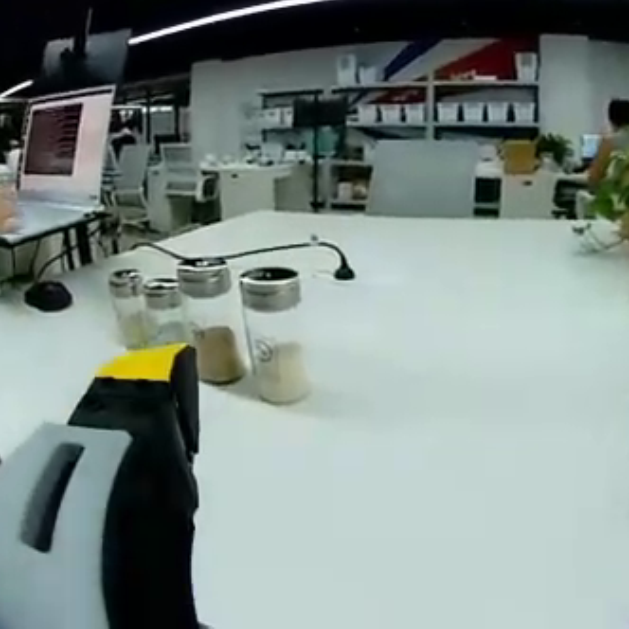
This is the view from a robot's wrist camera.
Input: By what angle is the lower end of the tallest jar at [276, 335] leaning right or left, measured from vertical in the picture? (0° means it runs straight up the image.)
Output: 8 degrees right
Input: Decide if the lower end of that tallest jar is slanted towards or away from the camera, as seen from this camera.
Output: Away
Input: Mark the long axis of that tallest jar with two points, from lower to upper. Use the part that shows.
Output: [287, 403] and [268, 267]
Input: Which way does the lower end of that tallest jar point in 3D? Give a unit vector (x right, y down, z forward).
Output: x=0.07, y=0.93, z=0.37
